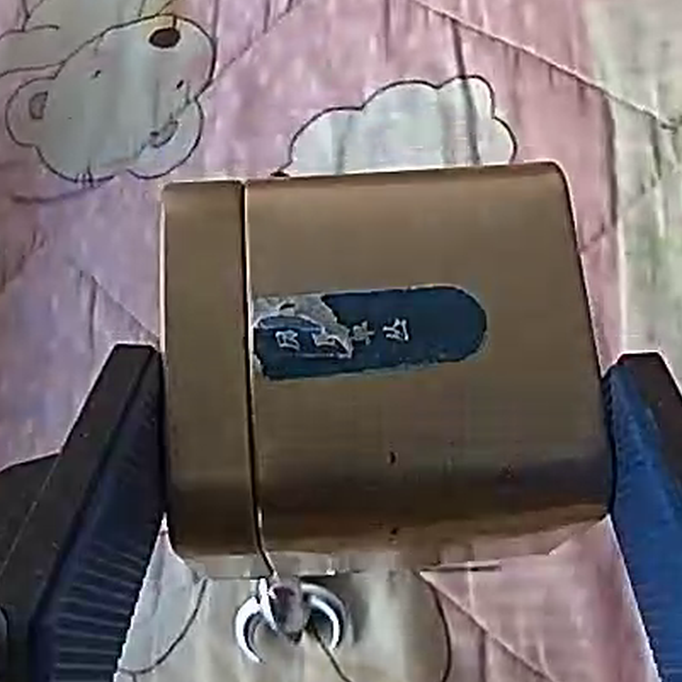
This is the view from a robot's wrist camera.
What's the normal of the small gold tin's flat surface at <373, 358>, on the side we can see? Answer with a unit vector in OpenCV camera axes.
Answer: (0.04, -0.37, -0.93)
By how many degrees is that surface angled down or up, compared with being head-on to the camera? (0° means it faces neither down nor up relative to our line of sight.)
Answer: 21 degrees up
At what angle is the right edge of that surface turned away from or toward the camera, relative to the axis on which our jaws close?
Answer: 4 degrees away
